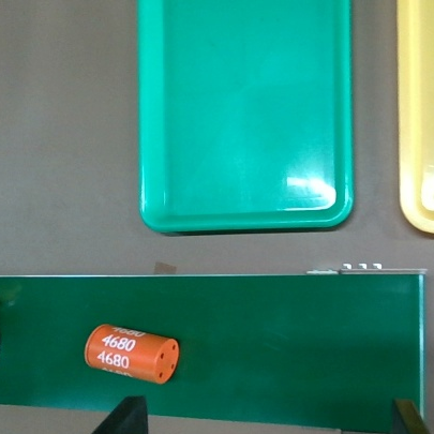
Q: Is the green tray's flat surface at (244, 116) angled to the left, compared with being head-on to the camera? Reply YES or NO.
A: YES
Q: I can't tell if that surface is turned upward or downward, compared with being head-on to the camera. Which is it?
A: Up
